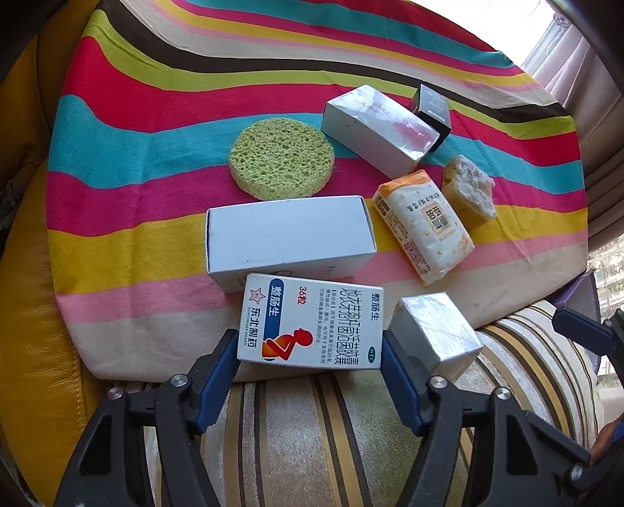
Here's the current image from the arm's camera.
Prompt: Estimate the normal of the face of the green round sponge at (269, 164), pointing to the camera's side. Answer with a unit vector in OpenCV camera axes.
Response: (0.16, -0.35, -0.92)

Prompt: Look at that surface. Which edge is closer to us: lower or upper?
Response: Lower

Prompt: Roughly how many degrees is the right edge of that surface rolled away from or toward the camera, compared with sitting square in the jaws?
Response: Away by 7°

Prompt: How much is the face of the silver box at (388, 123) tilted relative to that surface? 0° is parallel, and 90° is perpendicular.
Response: 2°

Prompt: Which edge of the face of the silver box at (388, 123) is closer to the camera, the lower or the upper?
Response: Lower

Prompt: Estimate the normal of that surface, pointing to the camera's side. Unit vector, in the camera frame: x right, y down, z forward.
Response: (0.15, -0.32, -0.94)

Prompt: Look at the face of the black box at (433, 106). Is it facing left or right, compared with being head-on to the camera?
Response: Right

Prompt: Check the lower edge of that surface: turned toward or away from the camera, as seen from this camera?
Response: Toward

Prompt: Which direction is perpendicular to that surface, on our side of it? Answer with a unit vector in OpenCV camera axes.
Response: (0.15, -0.35, -0.92)

